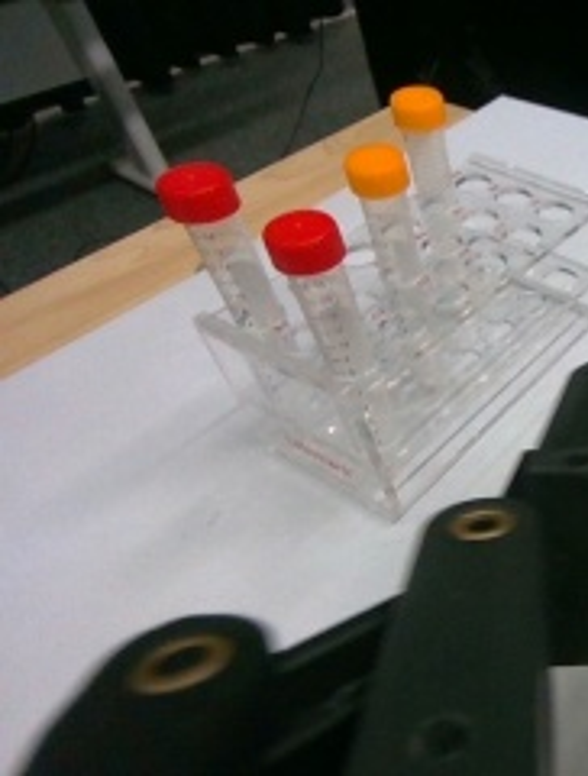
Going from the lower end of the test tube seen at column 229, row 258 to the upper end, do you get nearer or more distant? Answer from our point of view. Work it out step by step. Ends: upper column 183, row 163; lower column 272, row 344
Axis, lower to upper (right, down, forward): x=-0.28, y=-0.65, z=-0.71
Result: nearer
